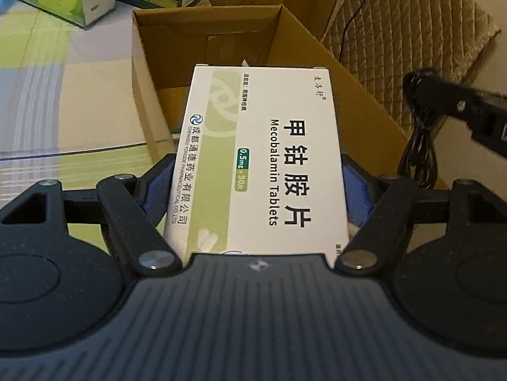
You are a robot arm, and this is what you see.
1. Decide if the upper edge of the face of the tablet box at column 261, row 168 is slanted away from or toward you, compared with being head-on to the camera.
Away.
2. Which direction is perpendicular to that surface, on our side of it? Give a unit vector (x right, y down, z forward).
x=0.00, y=-0.42, z=-0.91
